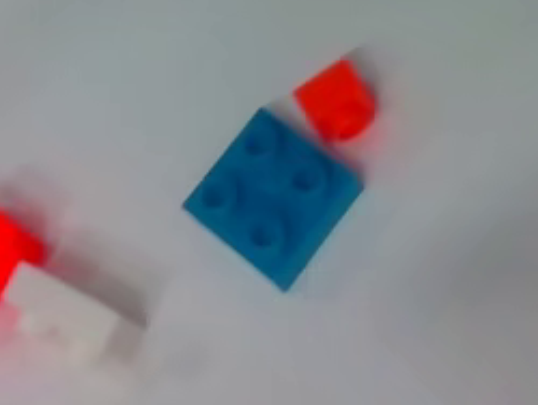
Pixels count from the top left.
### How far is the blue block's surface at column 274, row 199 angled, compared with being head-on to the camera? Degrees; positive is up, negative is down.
18

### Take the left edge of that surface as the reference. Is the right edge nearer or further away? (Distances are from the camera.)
Nearer

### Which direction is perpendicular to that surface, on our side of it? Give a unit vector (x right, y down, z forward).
x=-0.28, y=-0.30, z=-0.91

